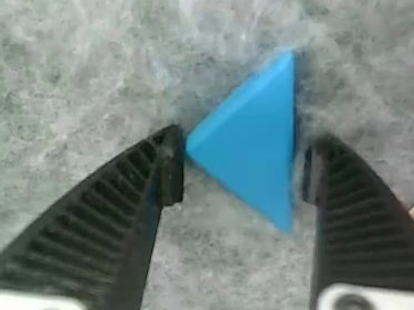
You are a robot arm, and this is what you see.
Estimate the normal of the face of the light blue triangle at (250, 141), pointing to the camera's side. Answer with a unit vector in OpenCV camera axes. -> x=-0.04, y=0.52, z=-0.86
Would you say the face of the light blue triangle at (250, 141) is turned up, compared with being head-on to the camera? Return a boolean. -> false
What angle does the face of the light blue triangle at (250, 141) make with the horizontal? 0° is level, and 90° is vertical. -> 1°
